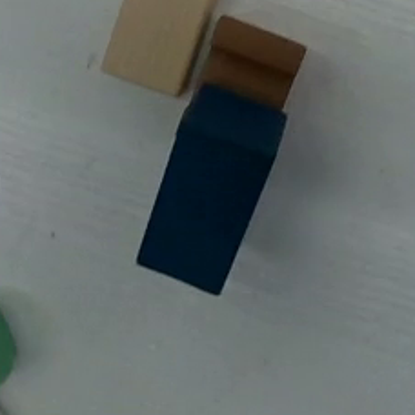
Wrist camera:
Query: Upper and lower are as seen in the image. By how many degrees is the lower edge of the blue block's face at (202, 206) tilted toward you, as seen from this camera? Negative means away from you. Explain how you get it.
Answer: Normal (right, down, forward): x=-0.15, y=0.51, z=-0.85
Result: -31
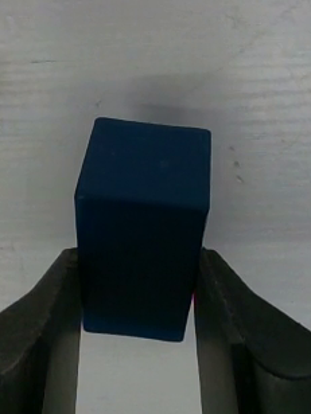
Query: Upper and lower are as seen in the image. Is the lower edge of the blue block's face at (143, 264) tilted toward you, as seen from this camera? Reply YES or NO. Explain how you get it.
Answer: Normal (right, down, forward): x=-0.04, y=0.64, z=-0.77
Result: NO
